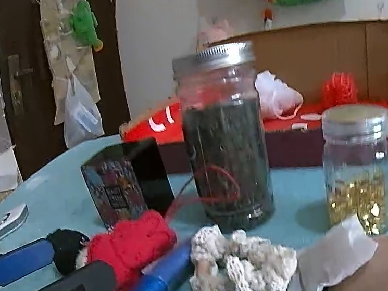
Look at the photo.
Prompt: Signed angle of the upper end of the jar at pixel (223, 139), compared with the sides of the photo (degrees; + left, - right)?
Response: 12

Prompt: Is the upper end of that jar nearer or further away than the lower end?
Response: nearer

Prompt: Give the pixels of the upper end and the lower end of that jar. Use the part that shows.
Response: (208, 46) and (246, 230)

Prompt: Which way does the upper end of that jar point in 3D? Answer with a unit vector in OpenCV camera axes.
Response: (-0.26, -0.93, -0.26)

